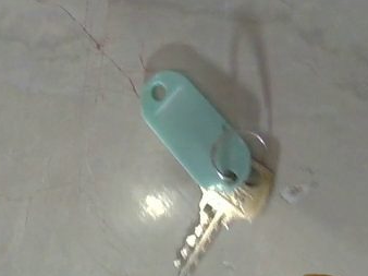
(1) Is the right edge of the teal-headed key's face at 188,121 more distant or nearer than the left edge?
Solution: Nearer
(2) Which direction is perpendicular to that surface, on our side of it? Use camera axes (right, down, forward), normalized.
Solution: x=-0.46, y=0.05, z=-0.88
